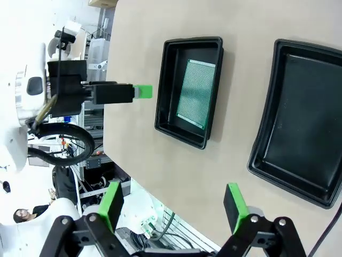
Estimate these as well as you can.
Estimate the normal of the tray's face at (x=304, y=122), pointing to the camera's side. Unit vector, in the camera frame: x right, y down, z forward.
(-0.73, 0.07, -0.68)
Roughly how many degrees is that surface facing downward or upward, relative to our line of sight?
Downward by 2°.
